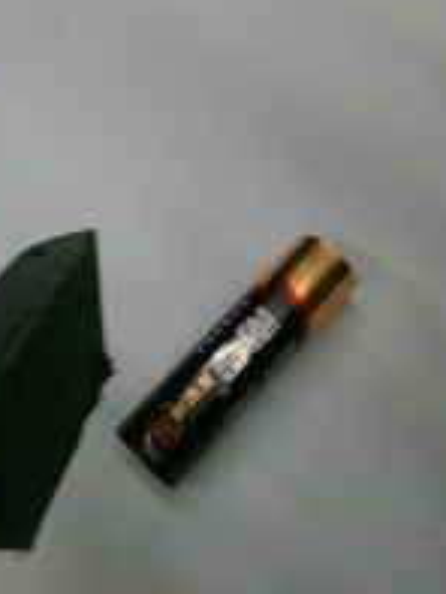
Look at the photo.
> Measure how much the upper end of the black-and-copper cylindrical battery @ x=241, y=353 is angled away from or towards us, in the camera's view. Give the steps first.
Ends: upper x=336, y=251; lower x=140, y=460
Axis, lower to upper (right, down, forward): (0.69, -0.70, 0.19)
Result: 9° away from us
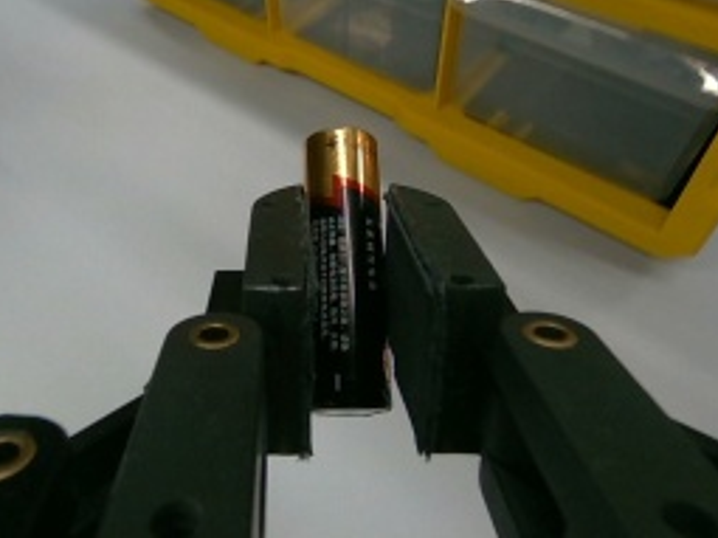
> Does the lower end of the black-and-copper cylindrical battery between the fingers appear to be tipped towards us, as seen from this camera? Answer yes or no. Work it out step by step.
Ends: lower x=354, y=412; upper x=342, y=128
Axis, upper to lower (right, down, forward): (0.04, 0.95, -0.32)
Result: yes
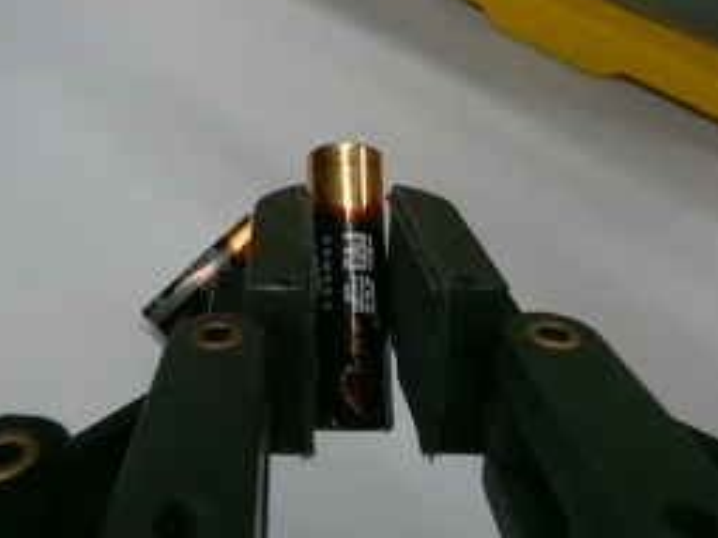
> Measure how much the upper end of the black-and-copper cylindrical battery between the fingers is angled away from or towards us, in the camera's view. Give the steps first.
Ends: upper x=345, y=142; lower x=358, y=429
Axis, lower to upper (right, down, forward): (-0.04, -0.98, 0.20)
Result: 11° away from us
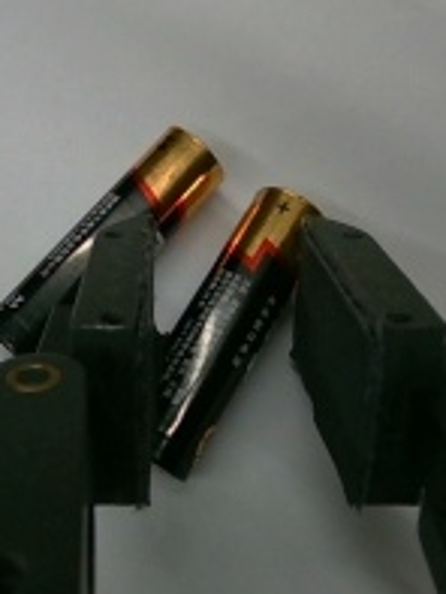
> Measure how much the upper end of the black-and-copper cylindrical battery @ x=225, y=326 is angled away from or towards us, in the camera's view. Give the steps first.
Ends: upper x=289, y=190; lower x=159, y=467
Axis, lower to upper (right, down, forward): (0.42, -0.87, 0.27)
Result: 14° away from us
